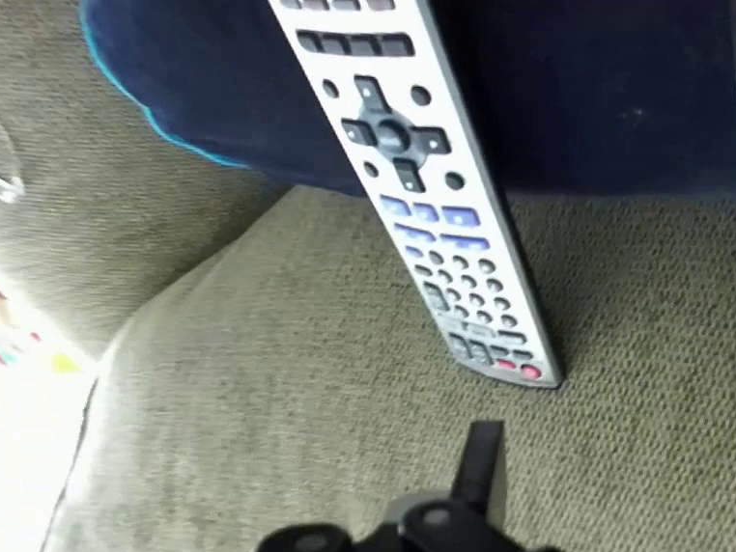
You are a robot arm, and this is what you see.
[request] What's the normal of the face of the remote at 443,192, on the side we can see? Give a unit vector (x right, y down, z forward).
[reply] [-0.49, 0.67, -0.55]
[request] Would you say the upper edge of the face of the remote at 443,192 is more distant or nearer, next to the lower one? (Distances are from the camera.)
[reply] Nearer.
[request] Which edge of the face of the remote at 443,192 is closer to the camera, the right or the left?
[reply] Right.
